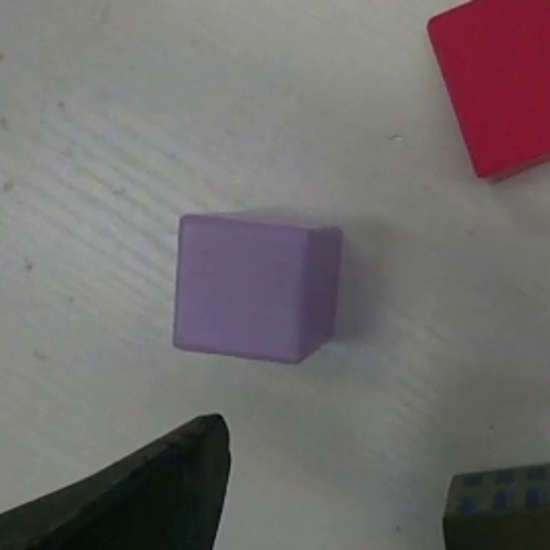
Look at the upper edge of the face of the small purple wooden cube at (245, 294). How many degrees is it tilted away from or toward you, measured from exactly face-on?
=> 4 deg toward.
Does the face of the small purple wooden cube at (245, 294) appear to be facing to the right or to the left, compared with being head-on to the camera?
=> Left.
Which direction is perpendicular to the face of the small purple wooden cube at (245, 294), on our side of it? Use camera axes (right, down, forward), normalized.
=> [-0.29, 0.04, -0.96]
